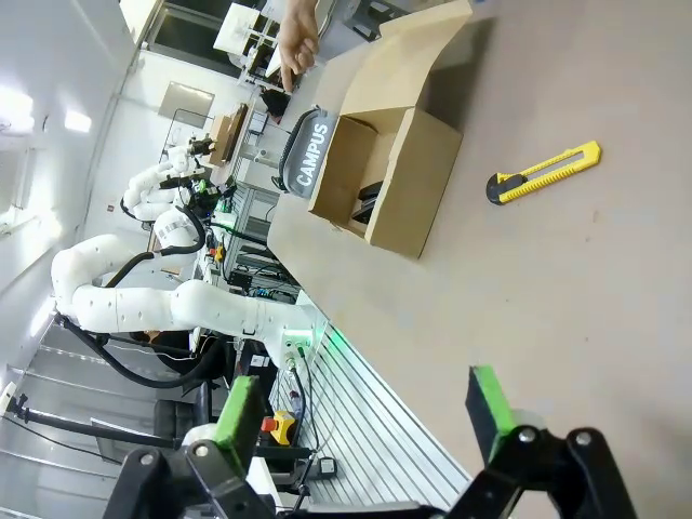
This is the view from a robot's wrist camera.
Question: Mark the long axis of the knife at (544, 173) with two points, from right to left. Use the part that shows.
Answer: (601, 149) and (486, 197)

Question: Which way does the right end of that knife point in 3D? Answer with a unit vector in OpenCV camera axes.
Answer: [0.54, -0.22, -0.81]

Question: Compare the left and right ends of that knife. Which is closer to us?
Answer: The right end.

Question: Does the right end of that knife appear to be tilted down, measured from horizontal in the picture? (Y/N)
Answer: N

